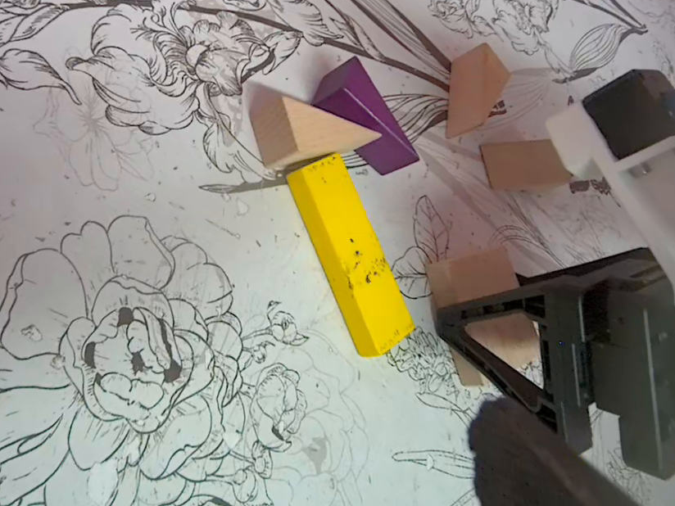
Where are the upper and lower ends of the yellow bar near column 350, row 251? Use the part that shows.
column 312, row 162 and column 392, row 349
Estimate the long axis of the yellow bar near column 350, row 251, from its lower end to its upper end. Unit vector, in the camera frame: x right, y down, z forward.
x=-0.40, y=-0.91, z=-0.11
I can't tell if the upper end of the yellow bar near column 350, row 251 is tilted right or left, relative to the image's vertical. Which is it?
Left
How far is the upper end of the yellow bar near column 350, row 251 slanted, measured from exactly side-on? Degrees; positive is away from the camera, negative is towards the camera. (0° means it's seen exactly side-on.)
-7
